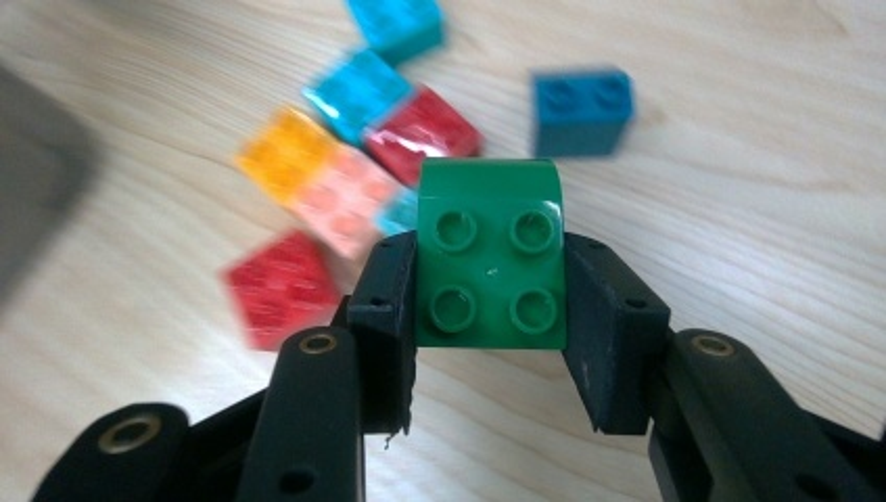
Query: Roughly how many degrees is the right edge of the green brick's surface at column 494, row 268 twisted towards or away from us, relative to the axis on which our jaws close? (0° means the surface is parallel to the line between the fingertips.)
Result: 3 degrees towards us
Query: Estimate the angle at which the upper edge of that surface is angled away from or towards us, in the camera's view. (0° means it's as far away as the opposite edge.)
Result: 1 degree away from us
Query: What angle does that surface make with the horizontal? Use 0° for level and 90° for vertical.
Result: 13 degrees
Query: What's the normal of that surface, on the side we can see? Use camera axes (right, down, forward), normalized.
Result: [-0.04, -0.06, -1.00]
